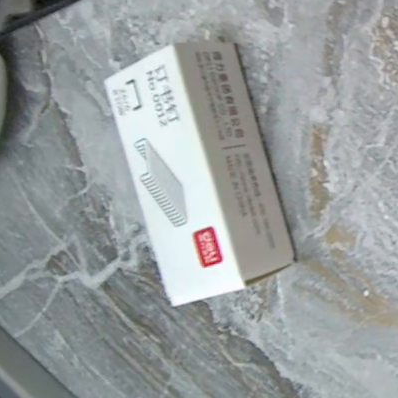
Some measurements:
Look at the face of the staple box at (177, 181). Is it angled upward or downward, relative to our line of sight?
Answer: Down.
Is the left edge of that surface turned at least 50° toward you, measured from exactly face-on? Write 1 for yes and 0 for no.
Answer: 0
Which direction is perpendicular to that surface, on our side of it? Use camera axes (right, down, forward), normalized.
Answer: (-0.83, 0.20, -0.52)
